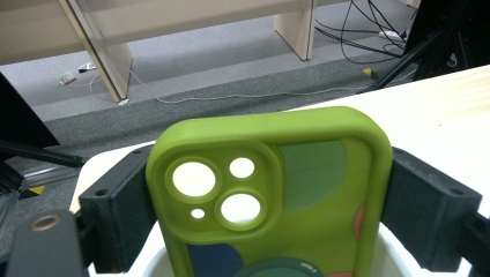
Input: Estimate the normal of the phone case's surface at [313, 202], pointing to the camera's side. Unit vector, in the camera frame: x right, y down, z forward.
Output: [0.10, 0.39, -0.92]
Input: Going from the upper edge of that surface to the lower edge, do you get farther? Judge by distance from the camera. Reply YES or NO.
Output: YES
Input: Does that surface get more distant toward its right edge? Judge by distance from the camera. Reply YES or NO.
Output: YES
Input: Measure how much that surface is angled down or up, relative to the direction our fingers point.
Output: down by 5°
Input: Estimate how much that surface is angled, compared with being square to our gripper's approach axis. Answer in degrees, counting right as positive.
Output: 6
